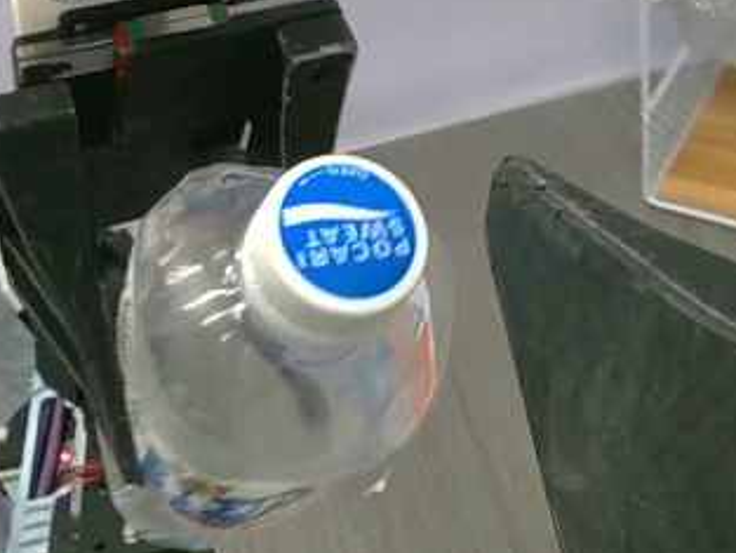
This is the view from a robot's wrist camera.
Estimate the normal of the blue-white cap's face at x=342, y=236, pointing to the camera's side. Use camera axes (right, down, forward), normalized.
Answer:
x=0.23, y=-0.27, z=-0.94
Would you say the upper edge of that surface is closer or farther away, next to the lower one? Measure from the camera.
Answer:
Farther away
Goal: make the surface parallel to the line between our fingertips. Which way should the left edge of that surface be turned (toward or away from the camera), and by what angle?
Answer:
Turn it away from the camera by 5°
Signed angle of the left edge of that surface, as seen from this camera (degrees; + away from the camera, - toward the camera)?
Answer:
-13
